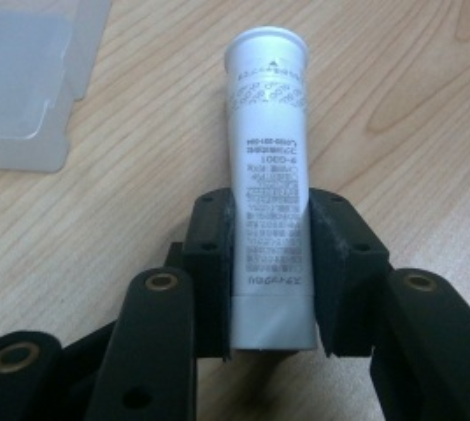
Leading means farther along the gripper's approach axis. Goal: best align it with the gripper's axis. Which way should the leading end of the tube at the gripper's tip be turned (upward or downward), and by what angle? Turn it 59° downward
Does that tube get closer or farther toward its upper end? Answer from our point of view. Farther
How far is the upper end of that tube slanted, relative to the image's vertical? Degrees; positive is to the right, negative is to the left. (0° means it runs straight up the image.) -1
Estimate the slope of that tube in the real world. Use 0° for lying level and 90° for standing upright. 9°
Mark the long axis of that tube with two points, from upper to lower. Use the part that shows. (268, 27) and (272, 349)
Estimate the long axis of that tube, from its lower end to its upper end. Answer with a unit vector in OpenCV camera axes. x=0.01, y=-0.97, z=0.23
